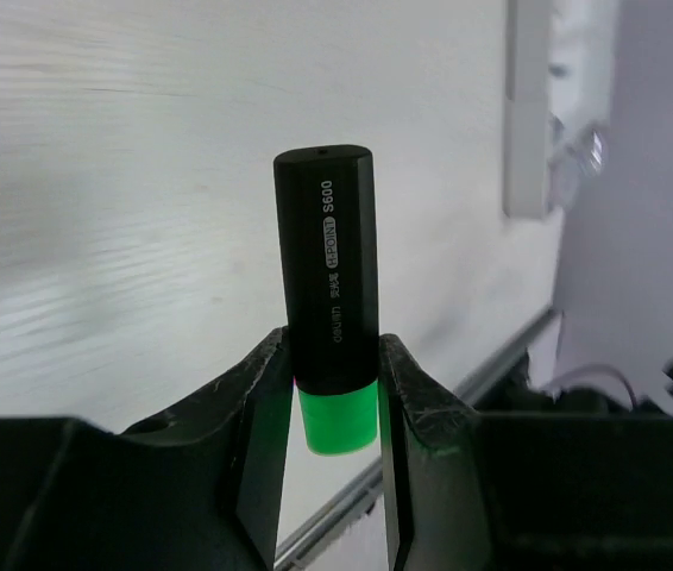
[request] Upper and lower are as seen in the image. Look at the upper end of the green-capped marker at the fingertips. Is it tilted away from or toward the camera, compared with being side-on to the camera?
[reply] Toward the camera.
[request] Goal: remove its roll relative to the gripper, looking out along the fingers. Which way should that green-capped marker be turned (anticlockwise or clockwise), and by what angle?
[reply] Turn it 1° clockwise.
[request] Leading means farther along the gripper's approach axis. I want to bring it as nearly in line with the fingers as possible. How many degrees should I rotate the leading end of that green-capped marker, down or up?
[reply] Turn it 61° down.
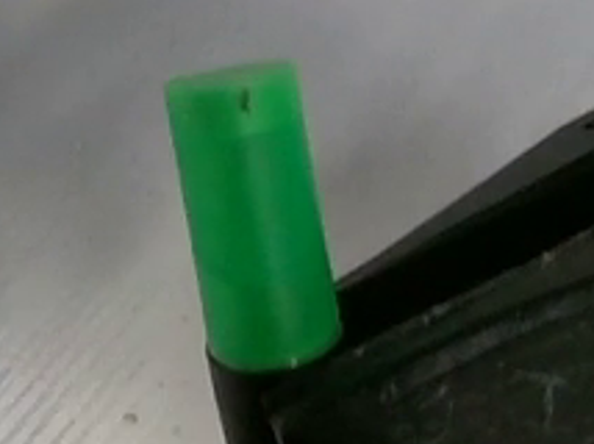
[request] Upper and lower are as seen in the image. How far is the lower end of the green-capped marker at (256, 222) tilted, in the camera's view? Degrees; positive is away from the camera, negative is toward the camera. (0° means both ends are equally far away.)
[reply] 13
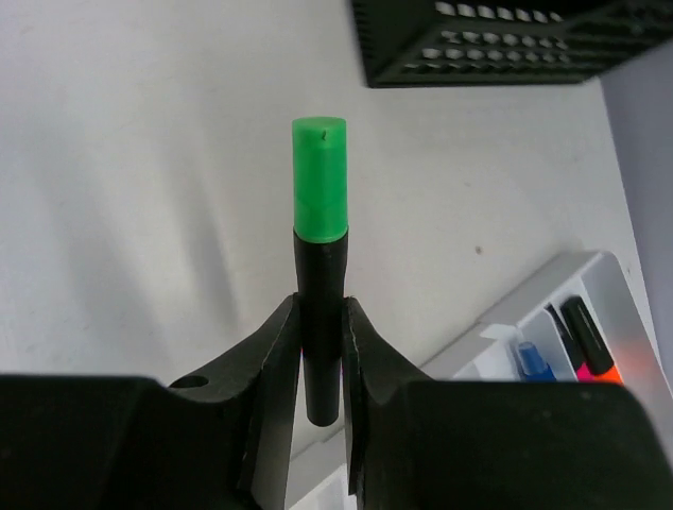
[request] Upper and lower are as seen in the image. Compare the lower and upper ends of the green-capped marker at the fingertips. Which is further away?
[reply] The lower end.
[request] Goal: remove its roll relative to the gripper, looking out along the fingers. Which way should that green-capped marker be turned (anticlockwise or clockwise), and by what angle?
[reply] 0°.
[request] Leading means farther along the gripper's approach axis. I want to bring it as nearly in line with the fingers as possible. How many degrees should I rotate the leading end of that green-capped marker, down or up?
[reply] Turn it 71° down.
